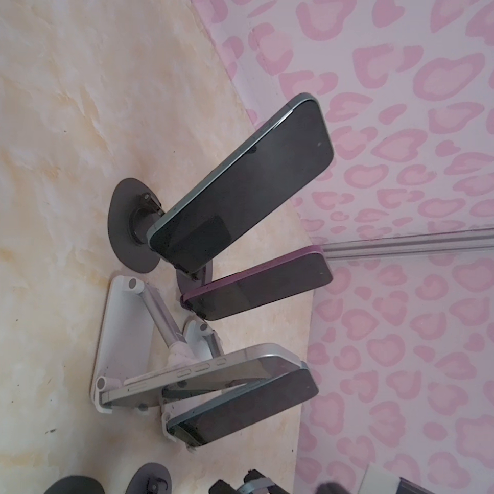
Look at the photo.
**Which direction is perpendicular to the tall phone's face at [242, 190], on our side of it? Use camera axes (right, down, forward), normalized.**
x=0.44, y=0.69, z=-0.57

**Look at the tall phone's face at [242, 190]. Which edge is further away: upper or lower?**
Lower

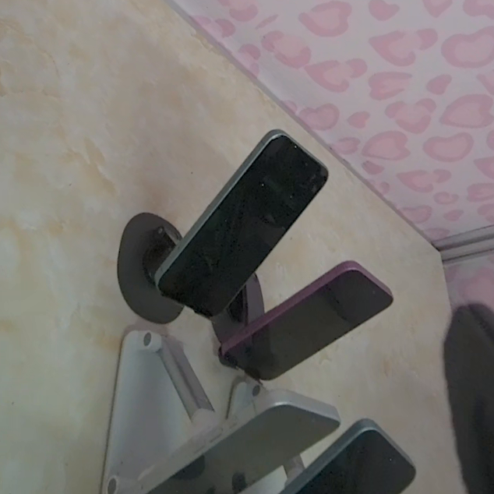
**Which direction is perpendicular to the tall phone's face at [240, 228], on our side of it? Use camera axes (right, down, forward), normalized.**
x=0.39, y=0.61, z=-0.69

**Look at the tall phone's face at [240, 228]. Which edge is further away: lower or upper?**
Lower

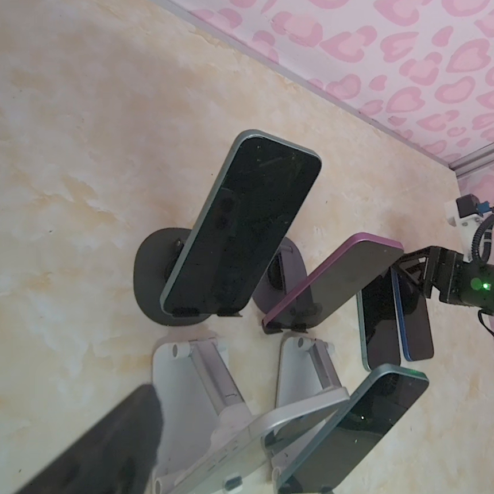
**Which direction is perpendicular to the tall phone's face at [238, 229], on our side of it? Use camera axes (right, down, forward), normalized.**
x=0.35, y=0.63, z=-0.69

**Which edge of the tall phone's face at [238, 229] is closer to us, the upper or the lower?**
Upper

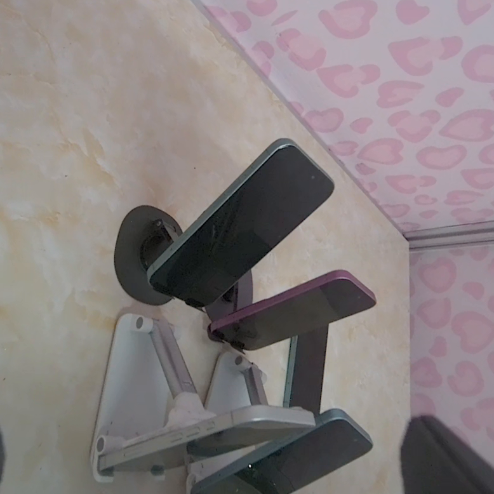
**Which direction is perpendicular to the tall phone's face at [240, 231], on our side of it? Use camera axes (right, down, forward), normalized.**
x=0.33, y=0.70, z=-0.63

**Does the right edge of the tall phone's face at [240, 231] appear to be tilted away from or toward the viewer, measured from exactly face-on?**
Away

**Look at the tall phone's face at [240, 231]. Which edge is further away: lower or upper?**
Lower

